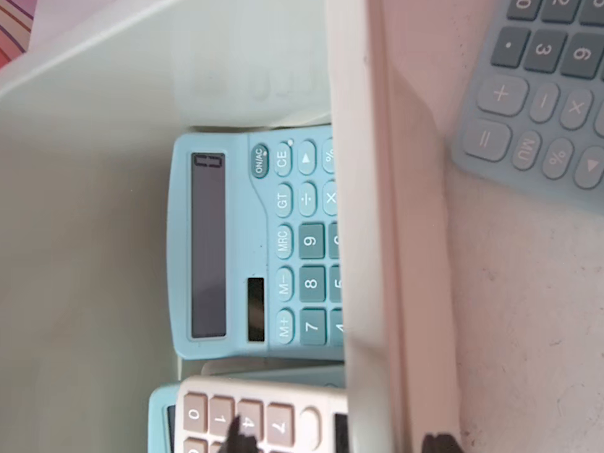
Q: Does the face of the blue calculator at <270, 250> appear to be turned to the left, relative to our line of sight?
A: Yes
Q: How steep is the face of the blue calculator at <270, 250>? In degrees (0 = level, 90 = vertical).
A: 16 degrees
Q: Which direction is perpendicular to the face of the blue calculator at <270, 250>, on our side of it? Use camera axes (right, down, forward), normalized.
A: [-0.34, -0.03, -0.94]
